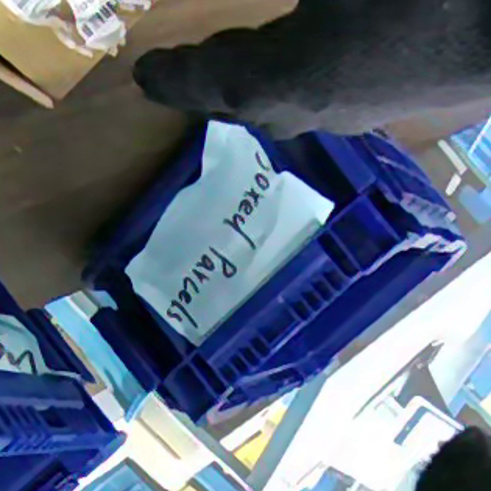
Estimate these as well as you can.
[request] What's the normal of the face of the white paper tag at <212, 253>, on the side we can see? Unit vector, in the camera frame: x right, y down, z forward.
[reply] (-0.32, 0.16, -0.93)
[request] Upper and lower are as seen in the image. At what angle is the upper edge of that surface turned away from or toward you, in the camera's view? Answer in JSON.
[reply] {"direction": "toward", "degrees": 10}
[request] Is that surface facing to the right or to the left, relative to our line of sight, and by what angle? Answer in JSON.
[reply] {"direction": "left", "degrees": 21}
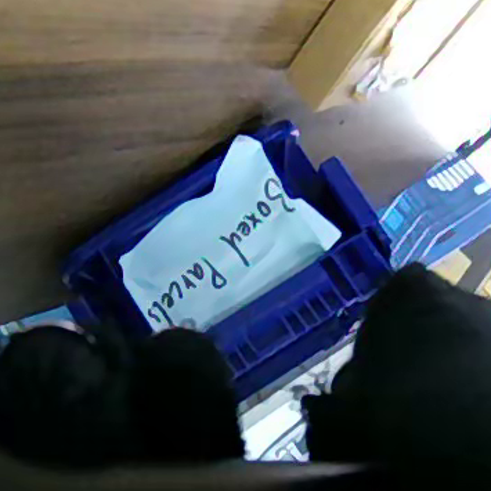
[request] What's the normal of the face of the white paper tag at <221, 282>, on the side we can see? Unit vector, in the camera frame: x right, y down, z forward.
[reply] (0.02, -0.20, -0.98)
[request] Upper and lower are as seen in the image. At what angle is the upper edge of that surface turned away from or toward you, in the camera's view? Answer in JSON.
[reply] {"direction": "away", "degrees": 9}
